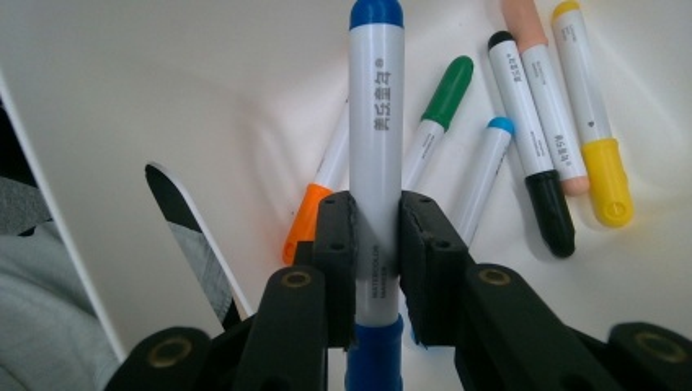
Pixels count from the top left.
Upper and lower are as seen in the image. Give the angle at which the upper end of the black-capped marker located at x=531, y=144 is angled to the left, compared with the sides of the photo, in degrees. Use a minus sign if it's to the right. 16
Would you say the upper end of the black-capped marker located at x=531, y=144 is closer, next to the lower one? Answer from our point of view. No.
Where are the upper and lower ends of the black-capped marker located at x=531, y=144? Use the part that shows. x=498, y=32 and x=563, y=257
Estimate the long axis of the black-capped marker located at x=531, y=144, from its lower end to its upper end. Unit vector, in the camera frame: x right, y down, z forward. (-0.15, -0.96, 0.23)
